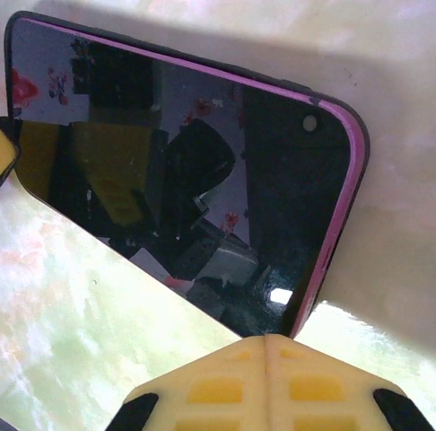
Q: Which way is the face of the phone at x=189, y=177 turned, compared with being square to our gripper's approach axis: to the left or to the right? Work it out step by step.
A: Normal (right, down, forward): [-0.59, 0.27, -0.76]
Fingers: [0.11, -0.42, 0.90]
Result: left
